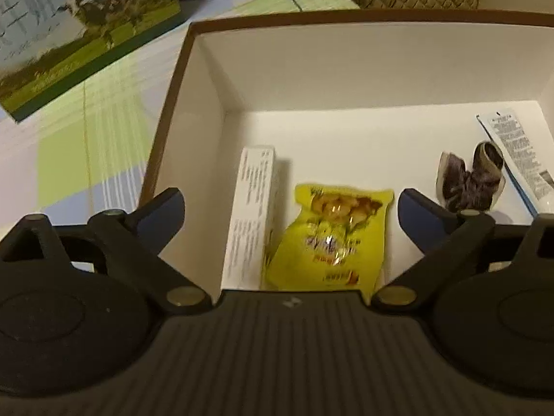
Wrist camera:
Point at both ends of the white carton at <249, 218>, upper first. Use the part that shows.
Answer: <259, 144> and <240, 291>
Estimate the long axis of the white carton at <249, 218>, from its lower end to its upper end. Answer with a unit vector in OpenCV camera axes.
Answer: (0.09, -0.93, 0.36)
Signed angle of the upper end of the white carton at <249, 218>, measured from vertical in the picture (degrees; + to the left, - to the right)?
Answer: -7
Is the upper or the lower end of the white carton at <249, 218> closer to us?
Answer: Lower
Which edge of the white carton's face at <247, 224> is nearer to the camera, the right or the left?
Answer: Right
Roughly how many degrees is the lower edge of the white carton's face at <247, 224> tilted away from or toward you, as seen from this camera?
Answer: 19 degrees toward
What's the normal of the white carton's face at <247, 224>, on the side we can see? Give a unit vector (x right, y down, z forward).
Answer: (-0.10, -0.37, -0.93)
